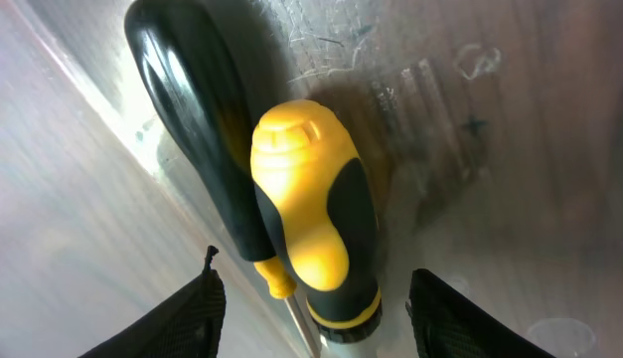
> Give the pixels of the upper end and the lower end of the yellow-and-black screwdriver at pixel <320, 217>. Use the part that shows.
<285, 103> and <359, 340>
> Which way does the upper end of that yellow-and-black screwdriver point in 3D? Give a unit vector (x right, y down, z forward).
(-0.28, -0.90, -0.34)
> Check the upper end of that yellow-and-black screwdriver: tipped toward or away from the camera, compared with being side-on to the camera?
Toward the camera
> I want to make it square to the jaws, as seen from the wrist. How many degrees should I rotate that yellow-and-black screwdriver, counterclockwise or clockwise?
Turn it 16° clockwise
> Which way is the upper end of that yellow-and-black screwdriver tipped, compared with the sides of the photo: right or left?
Left
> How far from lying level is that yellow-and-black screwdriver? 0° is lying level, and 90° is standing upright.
6°
